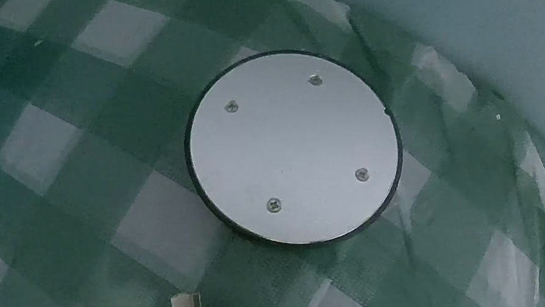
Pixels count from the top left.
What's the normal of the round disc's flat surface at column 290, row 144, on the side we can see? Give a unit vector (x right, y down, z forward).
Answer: x=0.00, y=-0.27, z=-0.96
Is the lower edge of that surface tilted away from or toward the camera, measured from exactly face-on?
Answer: Toward
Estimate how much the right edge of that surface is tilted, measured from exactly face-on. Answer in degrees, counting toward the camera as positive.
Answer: -3
